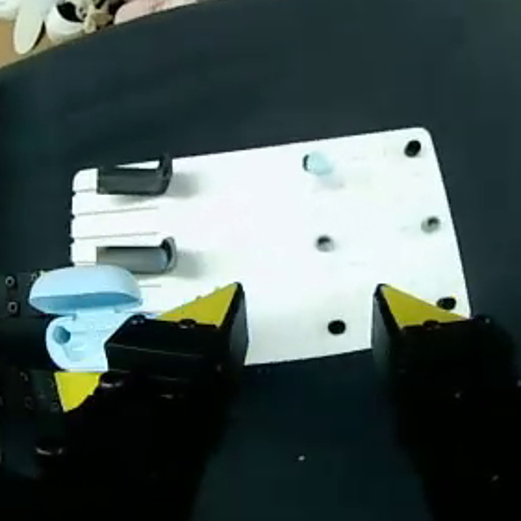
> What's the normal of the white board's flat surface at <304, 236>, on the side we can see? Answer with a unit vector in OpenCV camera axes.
x=-0.10, y=-0.11, z=-0.99
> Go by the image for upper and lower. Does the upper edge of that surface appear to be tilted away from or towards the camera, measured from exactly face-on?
Away from the camera.
